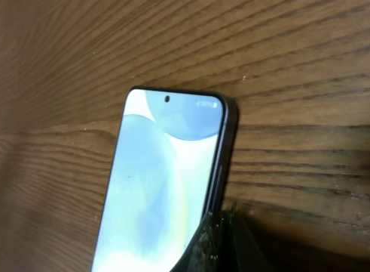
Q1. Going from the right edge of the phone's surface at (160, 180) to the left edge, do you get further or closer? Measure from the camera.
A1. Further

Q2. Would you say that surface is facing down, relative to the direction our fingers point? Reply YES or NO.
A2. NO

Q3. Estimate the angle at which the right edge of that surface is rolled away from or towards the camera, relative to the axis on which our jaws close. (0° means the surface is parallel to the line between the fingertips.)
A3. Towards the camera by 34°

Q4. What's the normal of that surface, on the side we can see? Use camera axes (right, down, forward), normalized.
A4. x=-0.69, y=-0.11, z=-0.71

